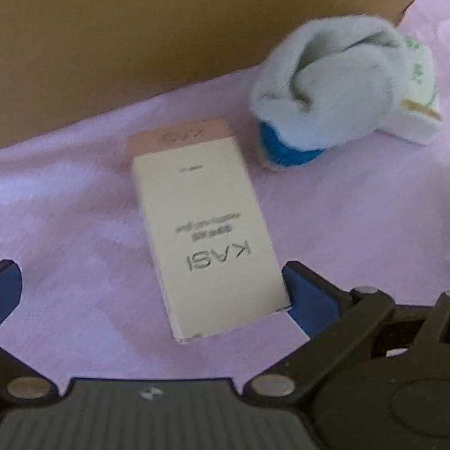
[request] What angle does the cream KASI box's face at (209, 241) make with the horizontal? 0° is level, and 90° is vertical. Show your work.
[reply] Normal (right, down, forward): x=0.15, y=-0.39, z=-0.91
Up: x=0.21, y=-0.30, z=-0.93
Result: 6 deg
